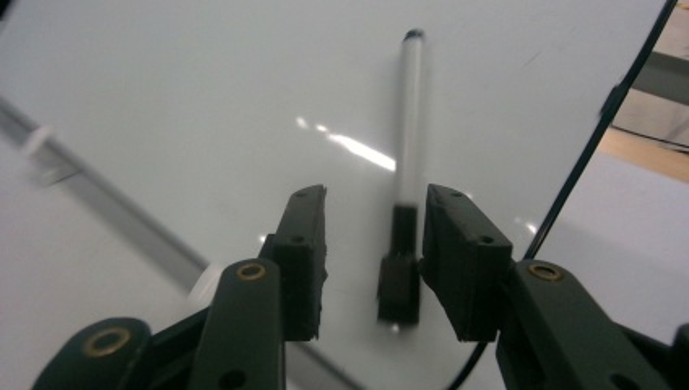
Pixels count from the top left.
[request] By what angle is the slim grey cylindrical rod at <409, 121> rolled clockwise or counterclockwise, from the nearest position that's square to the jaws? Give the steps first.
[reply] Ends: upper <415, 30>; lower <405, 204>
Axis, lower to upper (right, down, forward): [0.09, -0.98, 0.19]
Fingers: [-0.01, -0.31, 0.95]
Result: CW by 6°
